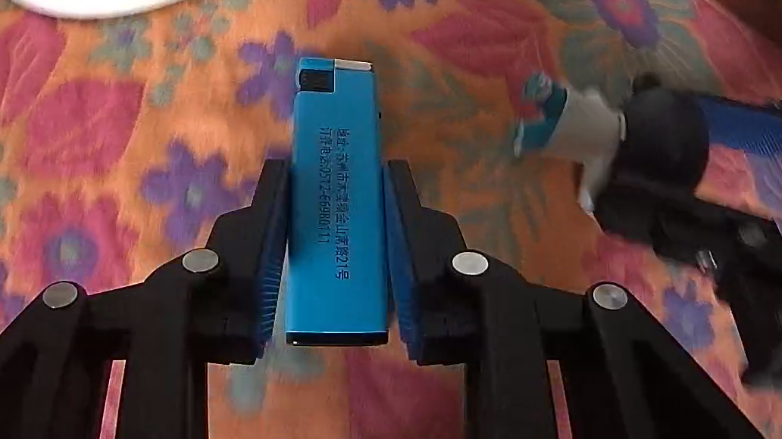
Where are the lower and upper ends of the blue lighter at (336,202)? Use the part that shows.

(337,345) and (335,58)

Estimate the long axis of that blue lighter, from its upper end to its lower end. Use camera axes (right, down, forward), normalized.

x=0.06, y=0.95, z=-0.31

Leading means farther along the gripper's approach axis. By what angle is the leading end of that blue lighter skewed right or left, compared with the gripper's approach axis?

0°

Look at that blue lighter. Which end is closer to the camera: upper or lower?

The lower end

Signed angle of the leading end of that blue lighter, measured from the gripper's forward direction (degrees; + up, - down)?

36

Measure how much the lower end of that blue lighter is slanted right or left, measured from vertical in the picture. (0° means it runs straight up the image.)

0°

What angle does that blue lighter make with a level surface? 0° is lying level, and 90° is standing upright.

2°

